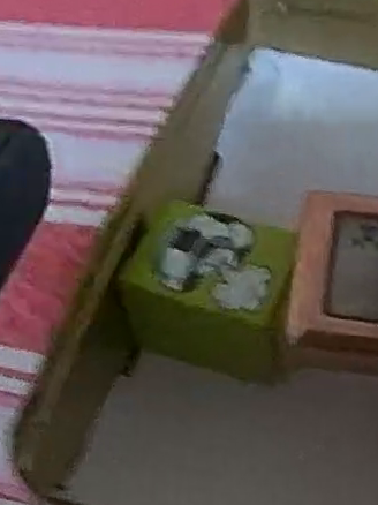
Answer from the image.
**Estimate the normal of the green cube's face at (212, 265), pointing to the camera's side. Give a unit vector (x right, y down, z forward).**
(-0.11, -0.61, -0.78)

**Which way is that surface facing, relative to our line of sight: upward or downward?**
up

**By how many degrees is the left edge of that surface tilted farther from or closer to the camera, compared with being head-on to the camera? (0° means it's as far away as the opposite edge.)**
farther by 6°

